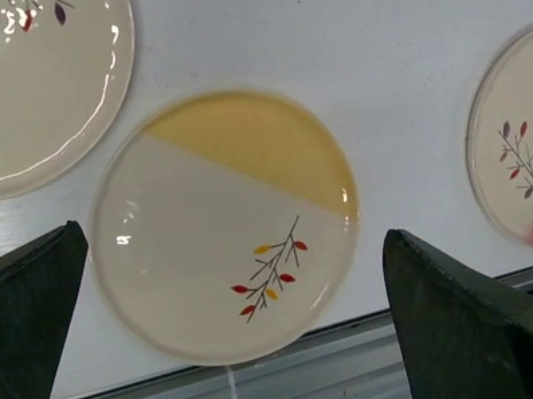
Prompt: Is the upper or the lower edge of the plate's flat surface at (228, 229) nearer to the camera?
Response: The upper edge

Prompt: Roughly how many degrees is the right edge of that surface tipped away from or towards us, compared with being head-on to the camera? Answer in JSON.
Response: {"direction": "away", "degrees": 17}

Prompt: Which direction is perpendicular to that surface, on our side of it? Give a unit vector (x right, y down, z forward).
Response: x=0.34, y=0.20, z=-0.92

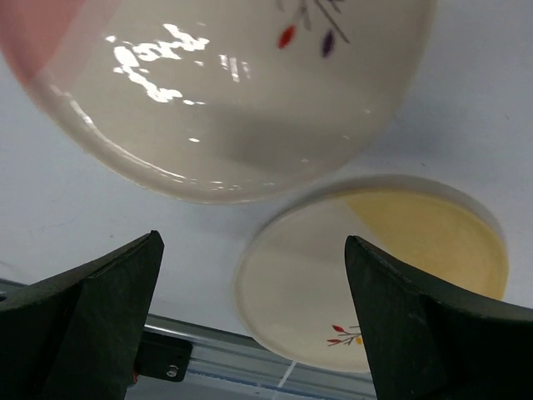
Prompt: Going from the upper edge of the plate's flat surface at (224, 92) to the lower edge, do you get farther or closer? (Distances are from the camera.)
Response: Farther

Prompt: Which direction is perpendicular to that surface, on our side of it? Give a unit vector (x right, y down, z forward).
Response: x=-0.06, y=0.56, z=-0.83

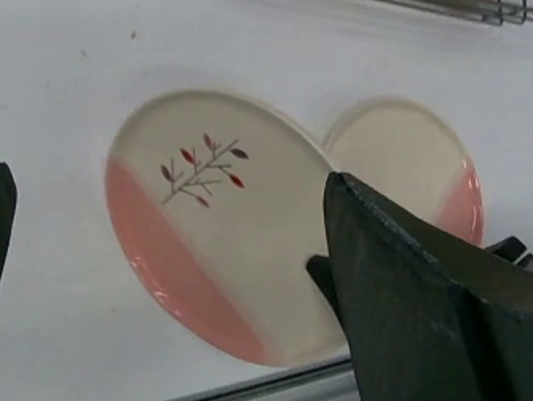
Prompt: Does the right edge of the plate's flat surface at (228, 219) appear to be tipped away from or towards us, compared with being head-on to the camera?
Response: Towards

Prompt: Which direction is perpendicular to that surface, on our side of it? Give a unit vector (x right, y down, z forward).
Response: x=-0.42, y=0.42, z=-0.80

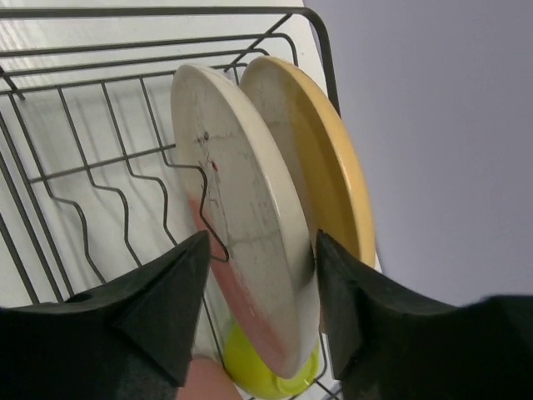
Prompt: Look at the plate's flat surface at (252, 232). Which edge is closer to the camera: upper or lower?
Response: The upper edge

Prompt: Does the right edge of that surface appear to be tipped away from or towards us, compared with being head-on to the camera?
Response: Towards

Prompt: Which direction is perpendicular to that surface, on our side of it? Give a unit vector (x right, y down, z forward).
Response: x=-0.89, y=0.27, z=-0.36

